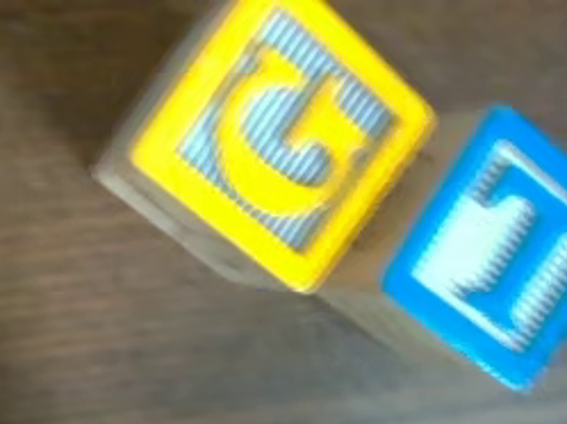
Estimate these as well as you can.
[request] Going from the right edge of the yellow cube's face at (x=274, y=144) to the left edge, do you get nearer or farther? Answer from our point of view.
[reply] nearer
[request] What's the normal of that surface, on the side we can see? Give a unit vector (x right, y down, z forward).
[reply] x=0.39, y=-0.02, z=-0.92
